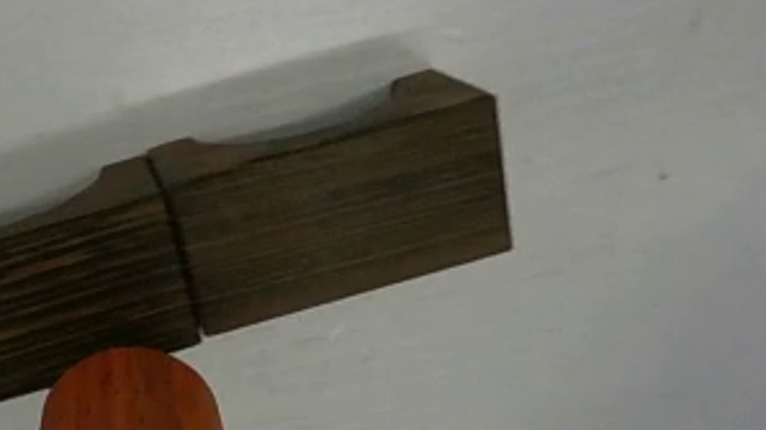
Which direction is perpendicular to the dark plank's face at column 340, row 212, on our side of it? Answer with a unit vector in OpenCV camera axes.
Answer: (0.36, 0.25, -0.90)
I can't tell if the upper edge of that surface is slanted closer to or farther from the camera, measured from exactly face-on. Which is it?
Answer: Closer to the camera
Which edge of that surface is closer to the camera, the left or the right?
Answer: The left edge
